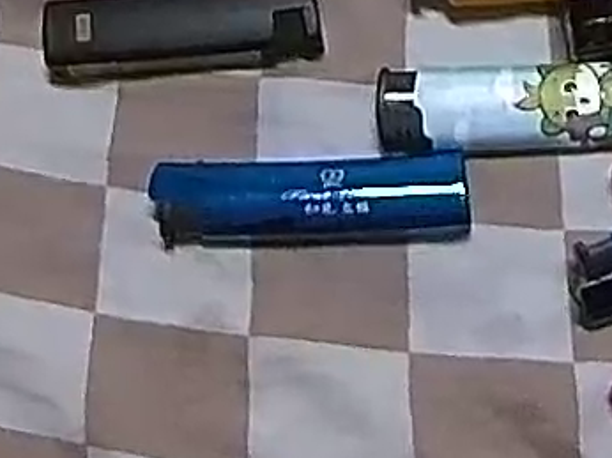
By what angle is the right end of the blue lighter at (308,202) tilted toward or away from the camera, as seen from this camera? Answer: Toward by 5°
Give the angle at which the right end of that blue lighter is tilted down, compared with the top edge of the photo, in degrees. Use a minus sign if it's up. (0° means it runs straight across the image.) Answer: -1
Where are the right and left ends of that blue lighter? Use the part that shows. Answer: (469,194) and (148,201)
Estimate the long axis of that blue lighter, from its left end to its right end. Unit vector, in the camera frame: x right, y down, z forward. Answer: [1.00, -0.04, -0.09]
